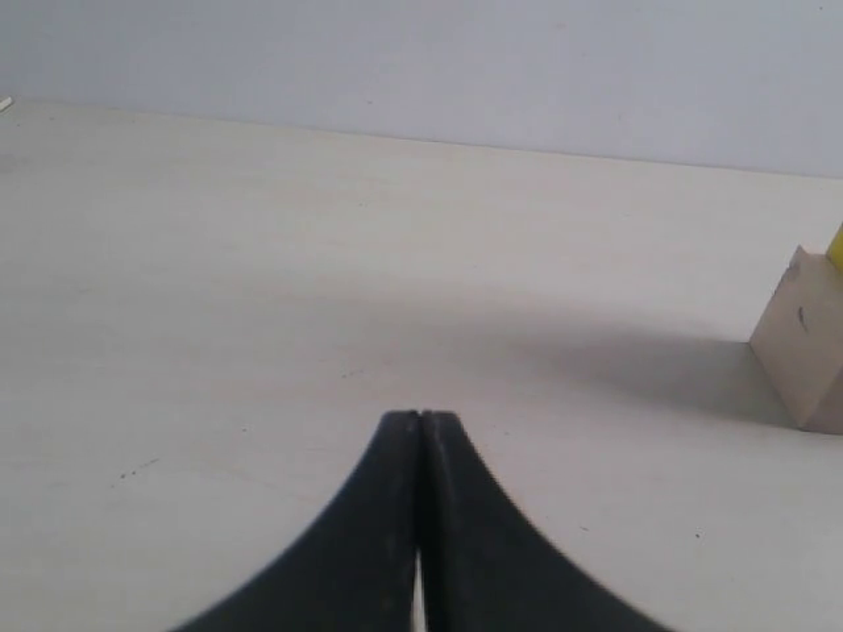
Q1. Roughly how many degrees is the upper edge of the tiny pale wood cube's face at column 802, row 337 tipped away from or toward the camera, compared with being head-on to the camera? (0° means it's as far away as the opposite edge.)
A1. 8° away from the camera.

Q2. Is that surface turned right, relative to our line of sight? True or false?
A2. False.

